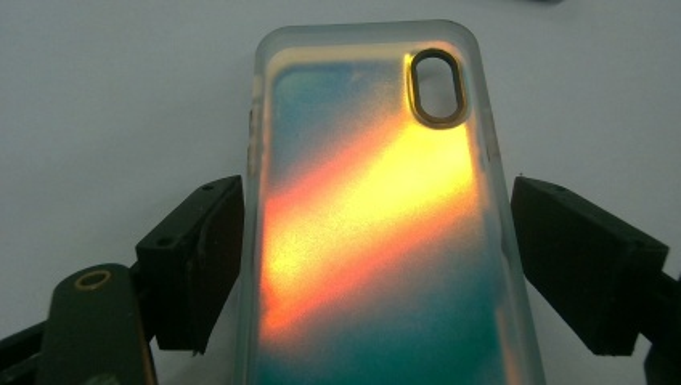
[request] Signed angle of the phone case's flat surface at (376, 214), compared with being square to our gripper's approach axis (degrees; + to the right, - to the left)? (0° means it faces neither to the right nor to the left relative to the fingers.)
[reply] -1
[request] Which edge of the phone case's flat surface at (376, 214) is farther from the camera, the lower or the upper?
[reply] The upper edge
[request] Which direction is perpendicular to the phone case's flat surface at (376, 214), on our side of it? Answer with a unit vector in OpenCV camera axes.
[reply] [-0.02, -0.32, -0.95]
